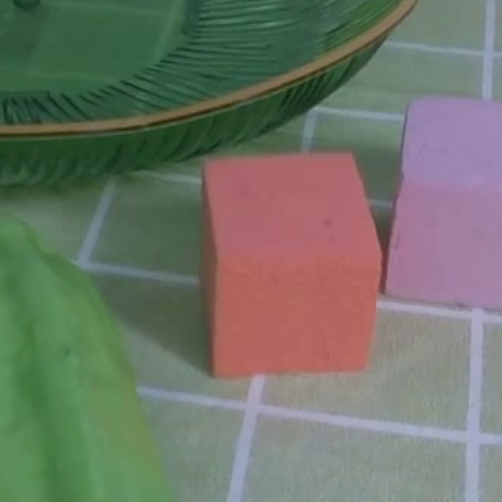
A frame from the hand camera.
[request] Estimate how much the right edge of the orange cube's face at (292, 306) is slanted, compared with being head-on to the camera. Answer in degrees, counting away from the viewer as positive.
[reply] 8
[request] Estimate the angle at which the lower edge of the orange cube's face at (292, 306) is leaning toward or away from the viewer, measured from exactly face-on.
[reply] 41° away from the viewer
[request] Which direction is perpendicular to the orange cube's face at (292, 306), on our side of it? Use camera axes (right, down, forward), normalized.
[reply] [0.08, 0.62, -0.78]
